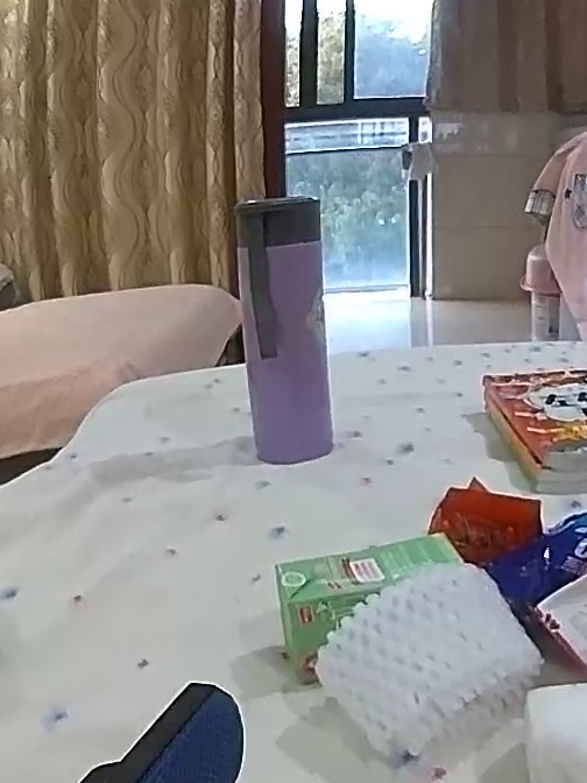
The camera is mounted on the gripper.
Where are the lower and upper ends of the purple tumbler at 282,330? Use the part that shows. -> 297,463 and 274,198
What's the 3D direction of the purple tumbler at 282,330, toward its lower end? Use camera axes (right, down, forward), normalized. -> [0.11, 0.94, 0.32]
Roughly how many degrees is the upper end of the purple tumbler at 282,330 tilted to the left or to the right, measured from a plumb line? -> 1° left
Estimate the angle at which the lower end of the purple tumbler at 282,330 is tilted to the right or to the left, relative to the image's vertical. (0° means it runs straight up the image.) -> 5° right
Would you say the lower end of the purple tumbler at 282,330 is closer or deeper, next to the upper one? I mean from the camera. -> Deeper
